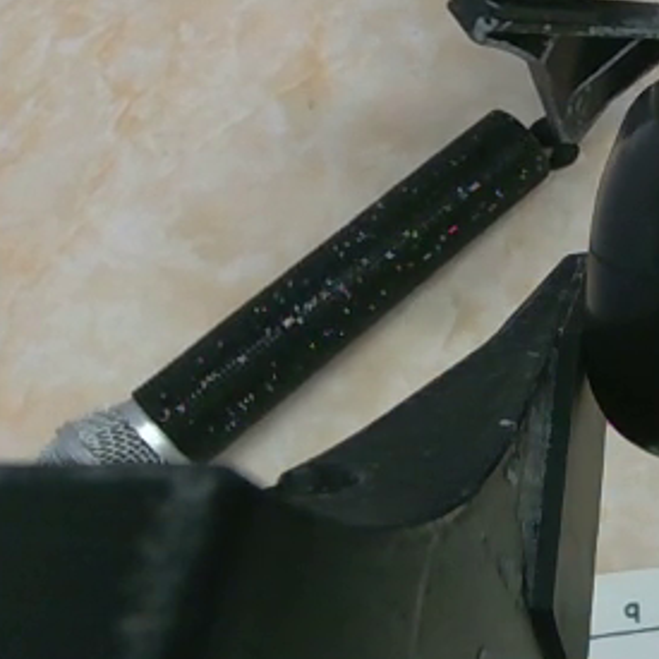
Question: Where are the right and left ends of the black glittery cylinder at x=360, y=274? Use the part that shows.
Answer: x=529, y=128 and x=169, y=439

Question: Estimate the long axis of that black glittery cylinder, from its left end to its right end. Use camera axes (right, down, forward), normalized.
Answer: x=0.73, y=-0.67, z=0.12

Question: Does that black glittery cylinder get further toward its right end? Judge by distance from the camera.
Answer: Yes

